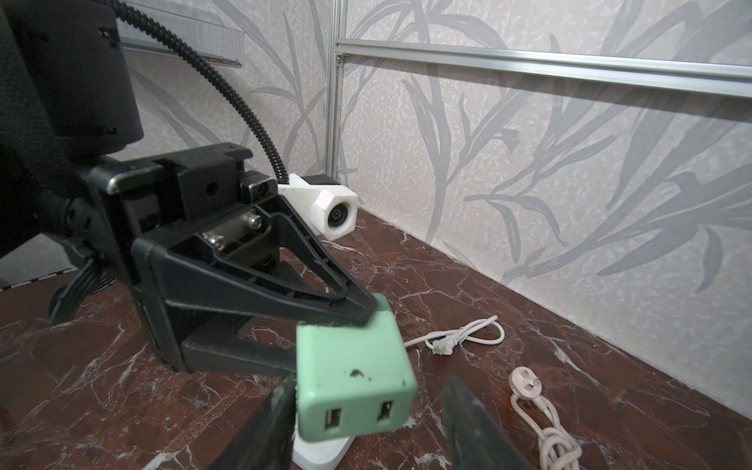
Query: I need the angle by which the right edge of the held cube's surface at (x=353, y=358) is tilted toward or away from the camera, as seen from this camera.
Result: 8° away
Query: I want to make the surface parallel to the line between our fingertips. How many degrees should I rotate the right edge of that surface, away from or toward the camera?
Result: turn it 8° toward the camera
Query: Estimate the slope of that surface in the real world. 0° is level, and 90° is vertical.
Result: 4°
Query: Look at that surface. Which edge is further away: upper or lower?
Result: upper
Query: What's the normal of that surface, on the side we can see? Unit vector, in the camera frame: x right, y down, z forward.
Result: (0.16, -0.83, -0.54)
